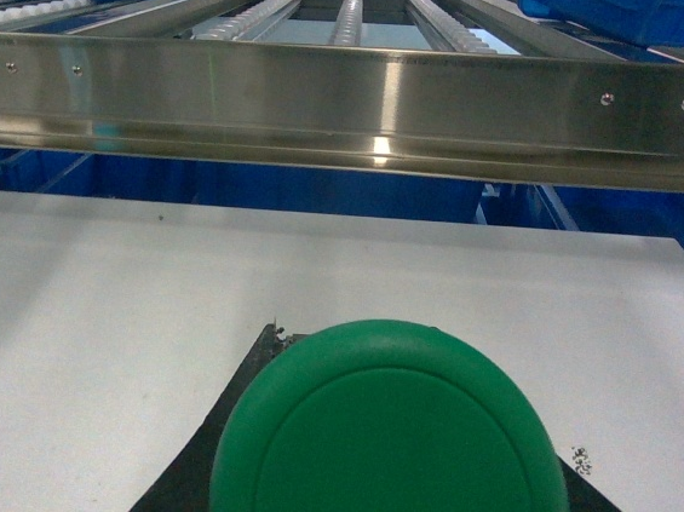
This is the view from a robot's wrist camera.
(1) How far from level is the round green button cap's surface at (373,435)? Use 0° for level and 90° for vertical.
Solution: 40 degrees
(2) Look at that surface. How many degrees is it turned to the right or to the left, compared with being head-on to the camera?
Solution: 3 degrees to the right
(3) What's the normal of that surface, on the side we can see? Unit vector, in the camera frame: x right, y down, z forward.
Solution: (0.00, -0.14, -0.99)
